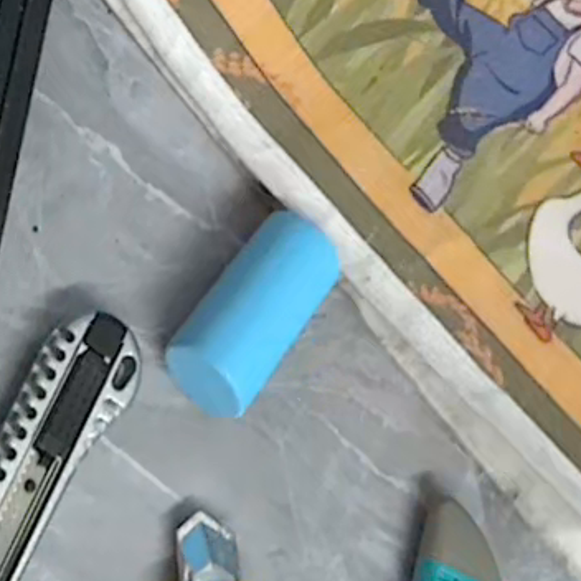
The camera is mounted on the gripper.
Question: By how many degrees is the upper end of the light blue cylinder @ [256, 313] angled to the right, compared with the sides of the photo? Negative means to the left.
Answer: 35

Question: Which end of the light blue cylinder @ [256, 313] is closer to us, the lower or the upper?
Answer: Lower.

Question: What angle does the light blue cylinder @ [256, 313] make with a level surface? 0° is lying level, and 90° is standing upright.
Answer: 0 degrees.

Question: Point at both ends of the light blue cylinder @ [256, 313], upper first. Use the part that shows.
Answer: [316, 227] and [193, 401]

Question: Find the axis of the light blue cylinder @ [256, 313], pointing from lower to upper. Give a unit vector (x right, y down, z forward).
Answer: x=0.52, y=-0.69, z=0.50

